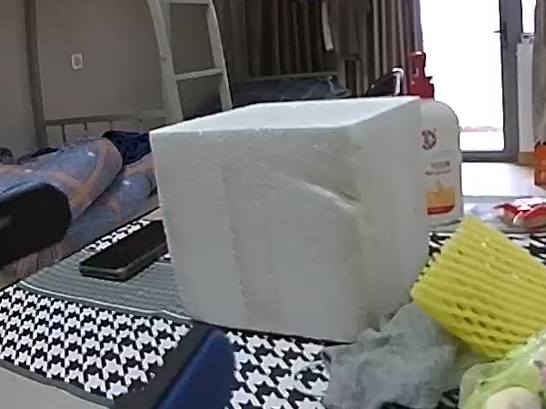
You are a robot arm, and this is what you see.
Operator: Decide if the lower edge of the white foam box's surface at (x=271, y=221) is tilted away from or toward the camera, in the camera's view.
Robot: away
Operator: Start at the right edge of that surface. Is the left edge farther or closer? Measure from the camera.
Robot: farther
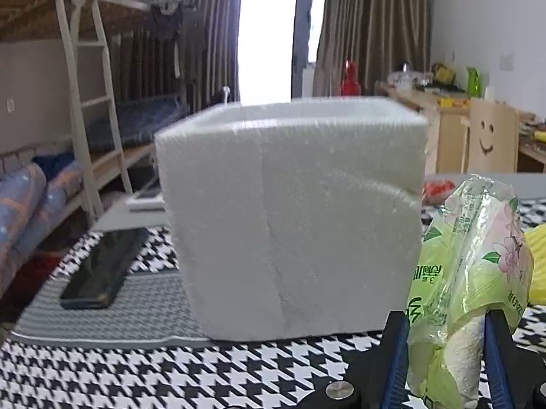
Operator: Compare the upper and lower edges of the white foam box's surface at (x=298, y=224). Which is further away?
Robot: lower
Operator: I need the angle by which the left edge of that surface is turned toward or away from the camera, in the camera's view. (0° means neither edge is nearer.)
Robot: away by 2°
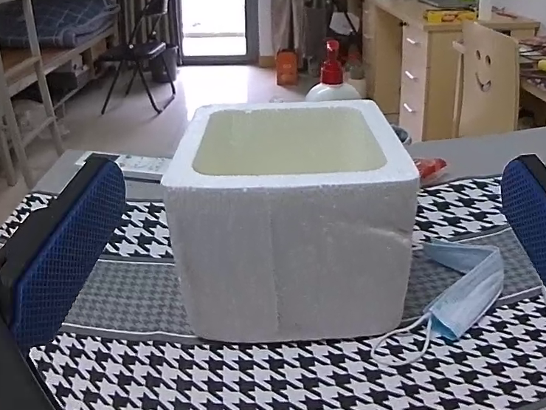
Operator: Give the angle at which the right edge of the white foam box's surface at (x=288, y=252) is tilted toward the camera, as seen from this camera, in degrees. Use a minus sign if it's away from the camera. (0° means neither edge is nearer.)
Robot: -3
